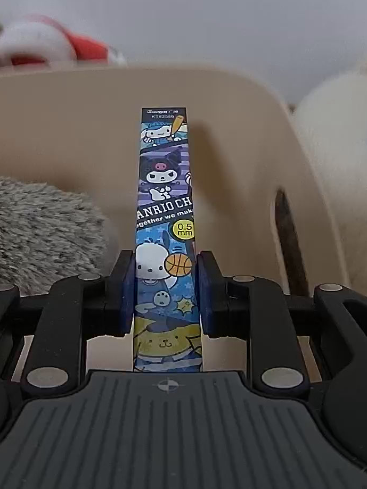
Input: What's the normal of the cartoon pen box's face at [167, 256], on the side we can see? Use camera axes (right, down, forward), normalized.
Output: (-0.01, -0.52, -0.86)
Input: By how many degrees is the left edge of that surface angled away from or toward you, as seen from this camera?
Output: away by 3°
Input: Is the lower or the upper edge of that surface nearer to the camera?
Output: lower
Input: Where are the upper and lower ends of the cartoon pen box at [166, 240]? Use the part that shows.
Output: [163, 106] and [169, 373]
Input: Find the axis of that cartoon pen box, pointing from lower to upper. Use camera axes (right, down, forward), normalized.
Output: (-0.05, -0.85, 0.52)
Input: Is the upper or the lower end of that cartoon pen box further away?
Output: upper
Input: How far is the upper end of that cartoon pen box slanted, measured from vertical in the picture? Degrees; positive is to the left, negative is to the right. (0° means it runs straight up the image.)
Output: 1
